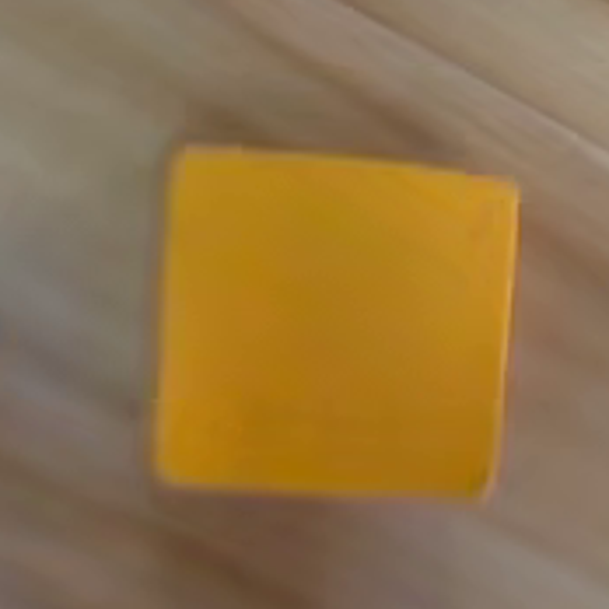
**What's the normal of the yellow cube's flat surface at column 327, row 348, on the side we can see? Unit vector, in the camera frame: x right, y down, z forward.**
[0.15, 0.06, -0.99]

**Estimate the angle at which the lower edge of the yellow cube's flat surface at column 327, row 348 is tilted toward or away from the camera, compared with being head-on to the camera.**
away by 5°

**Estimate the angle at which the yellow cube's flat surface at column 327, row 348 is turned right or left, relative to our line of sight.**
right by 9°

